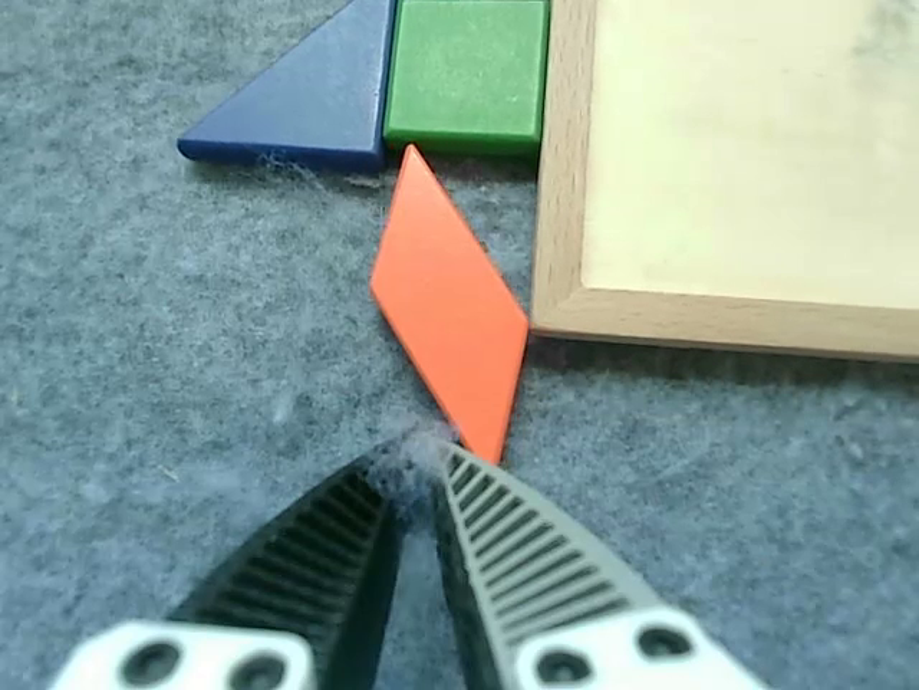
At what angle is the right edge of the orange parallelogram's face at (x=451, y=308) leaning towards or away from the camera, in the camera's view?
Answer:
4 degrees towards the camera
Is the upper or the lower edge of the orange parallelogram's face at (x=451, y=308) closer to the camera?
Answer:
the lower edge
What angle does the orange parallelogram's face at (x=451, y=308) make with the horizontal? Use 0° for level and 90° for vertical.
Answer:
1 degree
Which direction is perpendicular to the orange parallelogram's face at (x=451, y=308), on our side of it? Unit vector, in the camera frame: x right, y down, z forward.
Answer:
(-0.05, -0.16, -0.99)
